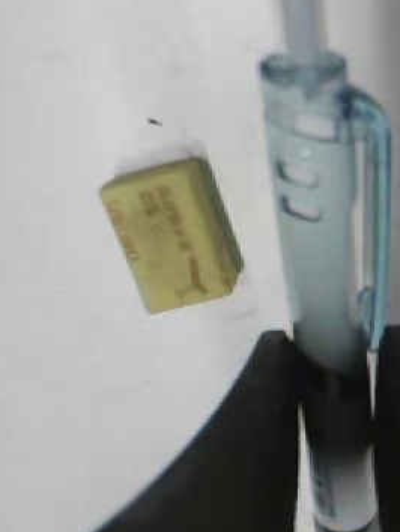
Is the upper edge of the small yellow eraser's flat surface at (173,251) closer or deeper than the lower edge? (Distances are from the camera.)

closer

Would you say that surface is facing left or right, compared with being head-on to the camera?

left

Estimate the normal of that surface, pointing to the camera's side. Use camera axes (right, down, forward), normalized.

(-0.29, 0.45, -0.85)

